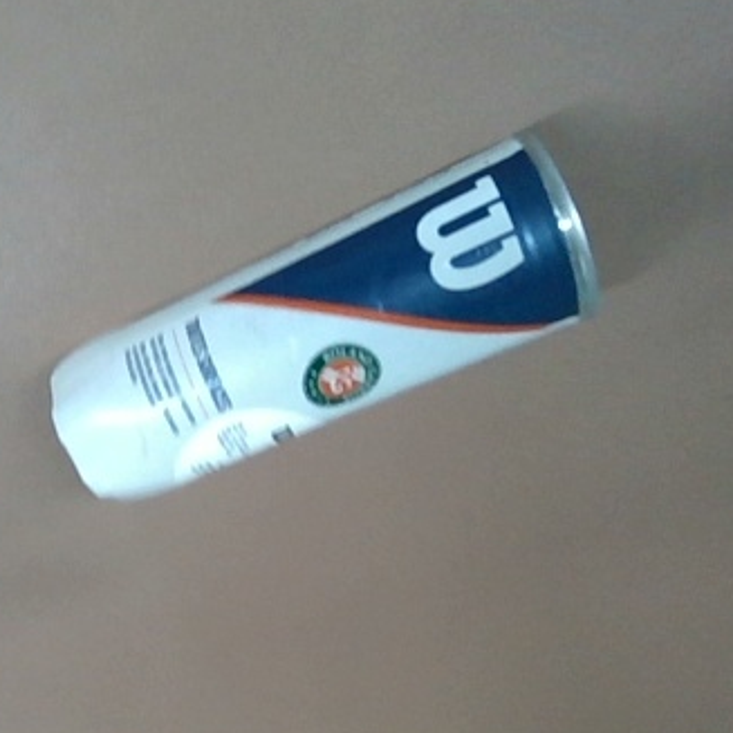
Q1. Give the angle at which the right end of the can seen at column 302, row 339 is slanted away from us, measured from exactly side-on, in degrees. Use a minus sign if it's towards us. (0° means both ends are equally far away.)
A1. -5

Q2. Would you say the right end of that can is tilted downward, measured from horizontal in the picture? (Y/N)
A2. N

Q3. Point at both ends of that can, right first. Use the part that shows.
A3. column 578, row 210 and column 66, row 450

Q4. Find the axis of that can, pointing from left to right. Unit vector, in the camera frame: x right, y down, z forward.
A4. x=0.92, y=-0.40, z=-0.02

